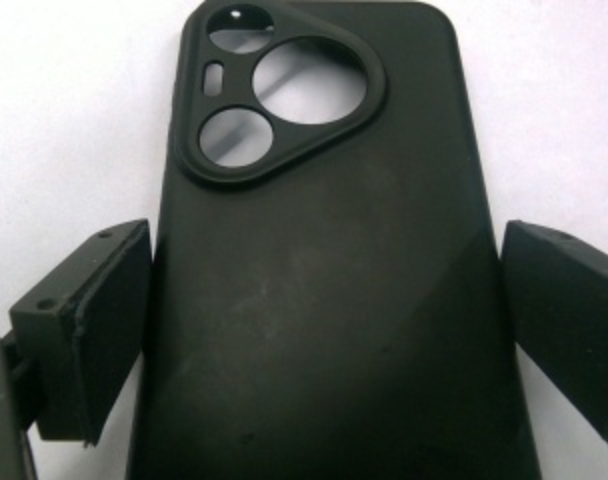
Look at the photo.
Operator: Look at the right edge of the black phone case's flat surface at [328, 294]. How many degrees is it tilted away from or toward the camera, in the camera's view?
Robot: Away from the camera by 5°.
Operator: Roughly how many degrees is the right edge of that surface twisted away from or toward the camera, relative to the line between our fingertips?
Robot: Toward the camera by 1°.
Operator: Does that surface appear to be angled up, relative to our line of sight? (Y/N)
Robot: Y
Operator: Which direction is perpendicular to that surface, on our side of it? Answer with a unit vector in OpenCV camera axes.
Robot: x=0.03, y=-0.34, z=-0.94
